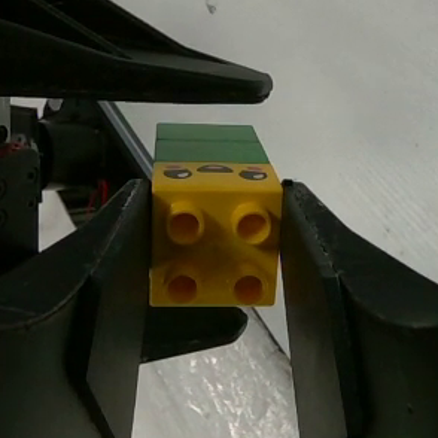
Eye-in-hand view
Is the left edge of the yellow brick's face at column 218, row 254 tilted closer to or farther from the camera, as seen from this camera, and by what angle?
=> closer by 3°
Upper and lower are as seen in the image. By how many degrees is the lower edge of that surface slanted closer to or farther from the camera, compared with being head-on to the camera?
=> farther by 20°
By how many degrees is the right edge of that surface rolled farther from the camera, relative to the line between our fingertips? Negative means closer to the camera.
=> 4
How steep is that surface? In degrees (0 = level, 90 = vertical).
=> 49°
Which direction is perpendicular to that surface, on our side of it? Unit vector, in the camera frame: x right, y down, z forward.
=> [0.05, 0.29, -0.96]
